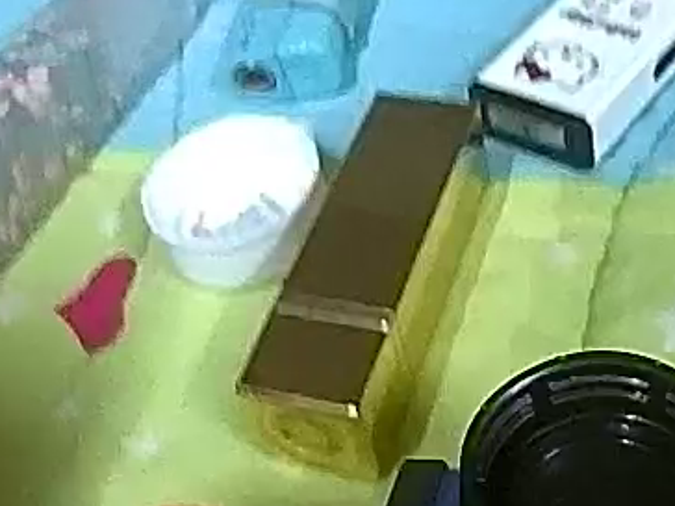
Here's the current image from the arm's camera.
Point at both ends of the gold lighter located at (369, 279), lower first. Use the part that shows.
(305, 464) and (437, 95)
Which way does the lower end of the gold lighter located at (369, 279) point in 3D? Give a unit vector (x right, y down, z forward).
x=-0.30, y=0.77, z=-0.57
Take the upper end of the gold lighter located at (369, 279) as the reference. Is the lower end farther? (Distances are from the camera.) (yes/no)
No
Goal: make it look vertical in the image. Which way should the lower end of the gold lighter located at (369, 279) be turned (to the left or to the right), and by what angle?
Turn it 20° to the right
